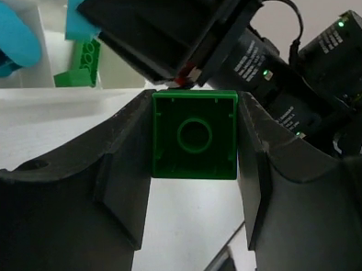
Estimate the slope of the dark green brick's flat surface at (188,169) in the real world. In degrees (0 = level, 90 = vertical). 72°
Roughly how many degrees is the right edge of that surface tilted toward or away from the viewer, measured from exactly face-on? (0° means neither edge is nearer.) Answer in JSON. {"direction": "toward", "degrees": 5}
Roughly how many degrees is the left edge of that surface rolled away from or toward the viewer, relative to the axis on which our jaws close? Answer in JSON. {"direction": "away", "degrees": 1}
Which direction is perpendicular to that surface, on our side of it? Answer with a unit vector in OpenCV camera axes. x=-0.12, y=0.05, z=-0.99
